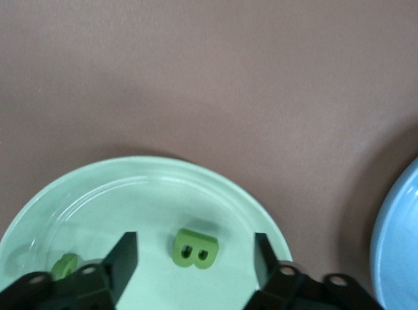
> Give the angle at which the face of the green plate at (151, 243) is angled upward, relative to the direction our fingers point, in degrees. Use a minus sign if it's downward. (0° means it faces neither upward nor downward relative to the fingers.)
-5
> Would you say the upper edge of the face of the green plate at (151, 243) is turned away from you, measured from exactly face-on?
No
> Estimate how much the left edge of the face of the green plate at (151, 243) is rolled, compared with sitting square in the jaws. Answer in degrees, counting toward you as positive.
2
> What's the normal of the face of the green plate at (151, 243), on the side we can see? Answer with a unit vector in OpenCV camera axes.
(0.03, 0.18, -0.98)
